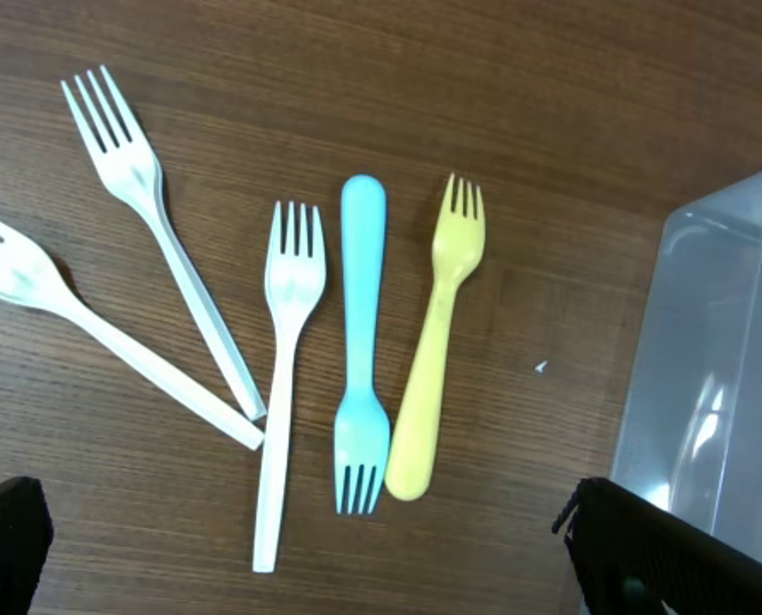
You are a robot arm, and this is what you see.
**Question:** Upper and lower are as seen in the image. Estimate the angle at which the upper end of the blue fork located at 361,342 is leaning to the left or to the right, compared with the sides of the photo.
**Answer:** 0 deg.

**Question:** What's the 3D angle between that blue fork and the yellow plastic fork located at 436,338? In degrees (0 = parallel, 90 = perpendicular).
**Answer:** 13 deg.

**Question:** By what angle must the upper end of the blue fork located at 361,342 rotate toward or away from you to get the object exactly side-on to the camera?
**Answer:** Turn it toward me by 7 deg.

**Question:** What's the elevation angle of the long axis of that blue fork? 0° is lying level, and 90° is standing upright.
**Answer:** 1 deg.

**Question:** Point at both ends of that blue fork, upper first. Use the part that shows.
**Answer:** 361,176 and 360,514

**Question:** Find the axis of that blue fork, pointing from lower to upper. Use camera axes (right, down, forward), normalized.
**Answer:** (0.00, -0.99, 0.17)

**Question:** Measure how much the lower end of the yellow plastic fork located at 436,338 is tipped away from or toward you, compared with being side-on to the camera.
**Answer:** Toward me by 8 deg.

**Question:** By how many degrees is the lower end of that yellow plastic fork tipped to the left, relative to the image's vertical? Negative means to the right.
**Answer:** 12

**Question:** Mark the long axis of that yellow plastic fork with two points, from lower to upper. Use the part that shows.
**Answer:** 401,499 and 470,177

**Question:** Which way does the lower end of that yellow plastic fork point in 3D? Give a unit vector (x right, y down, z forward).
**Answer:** (-0.22, 0.96, -0.17)

